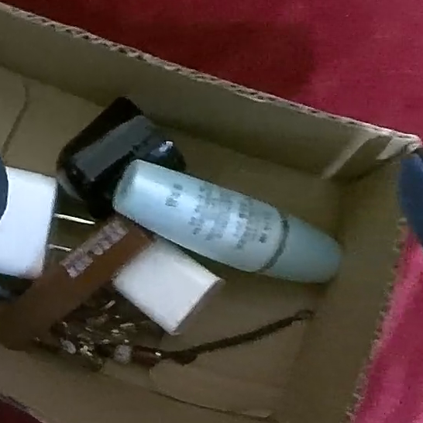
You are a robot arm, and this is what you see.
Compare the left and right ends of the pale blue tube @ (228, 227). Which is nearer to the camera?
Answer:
left
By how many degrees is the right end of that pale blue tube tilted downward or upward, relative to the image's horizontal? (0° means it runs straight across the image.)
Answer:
22 degrees down
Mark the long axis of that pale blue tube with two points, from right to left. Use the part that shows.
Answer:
(338, 267) and (120, 180)
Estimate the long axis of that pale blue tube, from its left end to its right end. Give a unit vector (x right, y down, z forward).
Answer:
x=0.86, y=0.37, z=0.36
